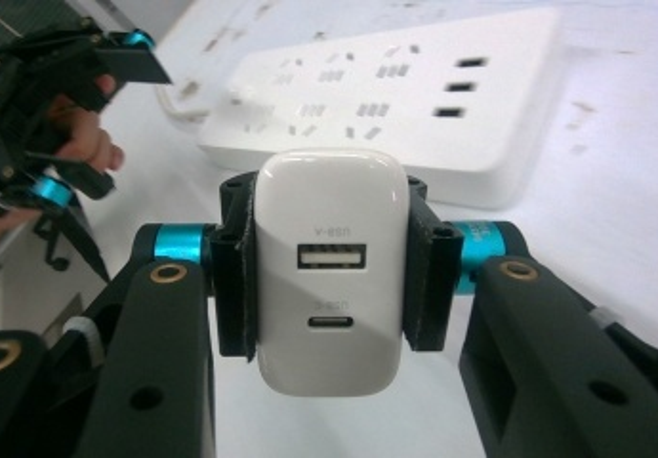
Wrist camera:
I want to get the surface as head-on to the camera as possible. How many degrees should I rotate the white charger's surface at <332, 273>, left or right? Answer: turn it 3 degrees left
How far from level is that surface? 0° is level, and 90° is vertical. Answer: 53 degrees
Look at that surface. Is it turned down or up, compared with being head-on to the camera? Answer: down
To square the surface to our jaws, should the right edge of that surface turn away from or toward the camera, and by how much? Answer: turn it 4 degrees away from the camera
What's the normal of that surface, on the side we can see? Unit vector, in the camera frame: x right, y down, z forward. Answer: (0.04, 0.21, -0.98)
